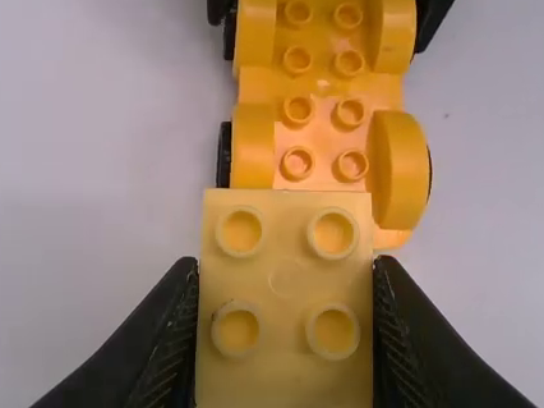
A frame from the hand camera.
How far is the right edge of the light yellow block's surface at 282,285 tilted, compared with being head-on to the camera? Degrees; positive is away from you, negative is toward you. 2
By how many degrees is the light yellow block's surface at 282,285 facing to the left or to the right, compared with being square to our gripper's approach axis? 2 degrees right
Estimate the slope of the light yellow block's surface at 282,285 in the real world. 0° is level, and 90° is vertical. 7 degrees
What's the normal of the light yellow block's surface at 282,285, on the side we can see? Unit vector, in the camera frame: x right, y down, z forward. [0.01, -0.11, -0.99]
